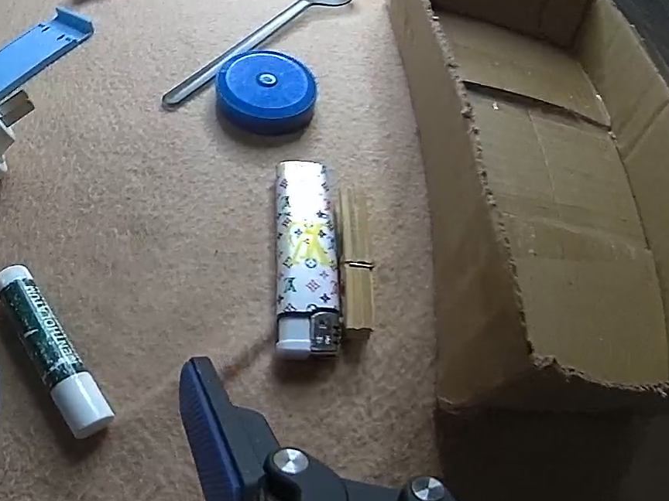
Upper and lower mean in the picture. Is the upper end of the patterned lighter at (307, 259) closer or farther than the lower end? Farther.
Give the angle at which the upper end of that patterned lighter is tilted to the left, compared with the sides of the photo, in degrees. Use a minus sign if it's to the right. 2
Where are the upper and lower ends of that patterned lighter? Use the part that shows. (301, 160) and (306, 358)
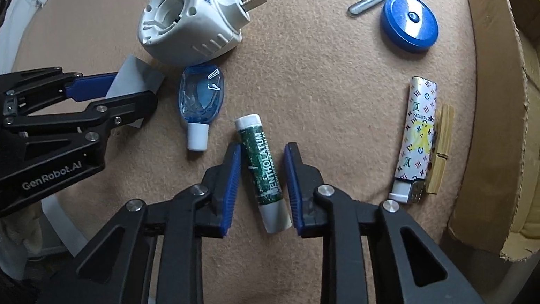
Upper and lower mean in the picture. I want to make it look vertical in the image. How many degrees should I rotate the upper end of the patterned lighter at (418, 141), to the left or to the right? Turn it left by 10°.
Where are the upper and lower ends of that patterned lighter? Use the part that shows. (424, 77) and (402, 203)
